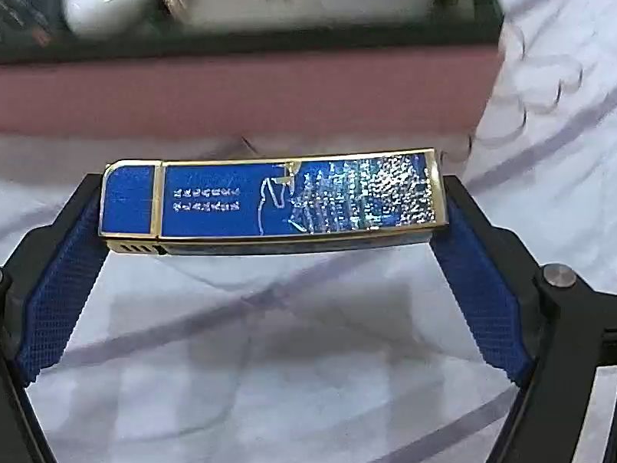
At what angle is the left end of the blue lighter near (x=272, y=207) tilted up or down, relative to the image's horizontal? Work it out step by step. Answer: Ends: left (x=97, y=208); right (x=447, y=192)
Result: 3 degrees down
